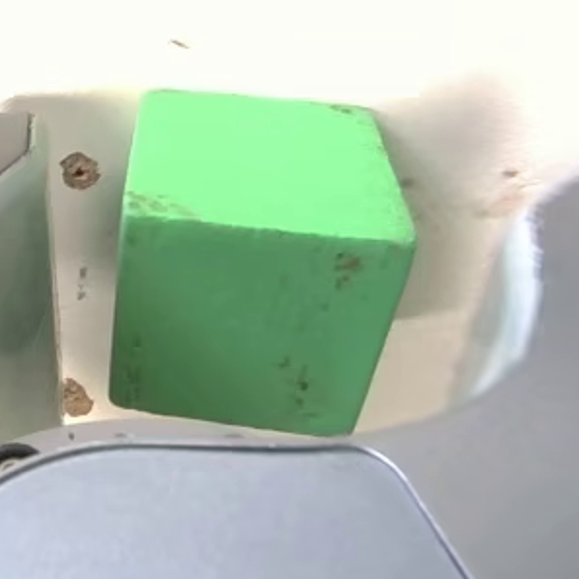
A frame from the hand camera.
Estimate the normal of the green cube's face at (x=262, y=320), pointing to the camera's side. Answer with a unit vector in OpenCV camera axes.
x=0.09, y=0.58, z=-0.81
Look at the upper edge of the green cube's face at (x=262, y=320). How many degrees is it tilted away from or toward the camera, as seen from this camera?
38 degrees toward.
